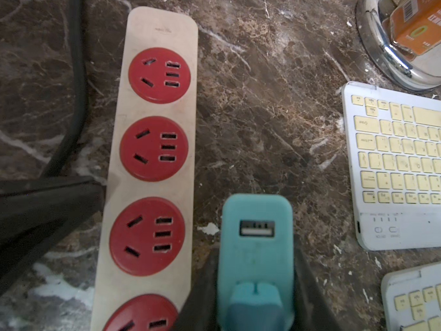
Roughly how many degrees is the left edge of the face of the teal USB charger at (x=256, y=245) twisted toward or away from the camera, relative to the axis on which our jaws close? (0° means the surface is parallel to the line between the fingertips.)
0°.
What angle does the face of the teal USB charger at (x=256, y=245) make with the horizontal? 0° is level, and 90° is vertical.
17°.
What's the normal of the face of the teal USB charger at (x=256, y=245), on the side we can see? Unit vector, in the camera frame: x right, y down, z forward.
[-0.15, -0.22, -0.97]
